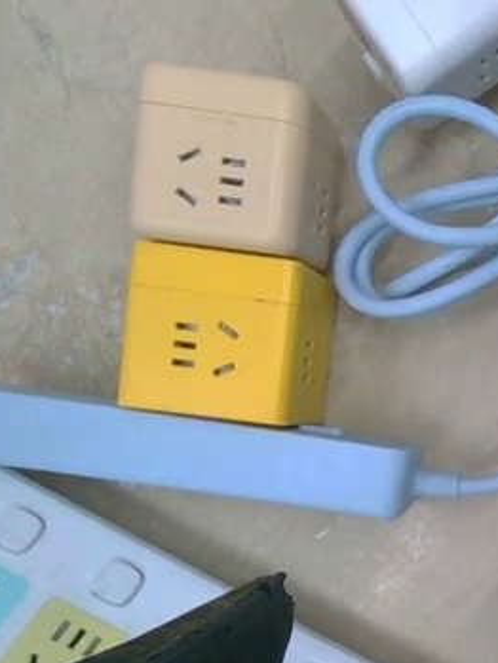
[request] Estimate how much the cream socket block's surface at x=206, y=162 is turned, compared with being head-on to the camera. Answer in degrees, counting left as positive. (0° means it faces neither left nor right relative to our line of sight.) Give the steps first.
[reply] Normal (right, down, forward): [-0.38, -0.05, -0.92]
Result: 25
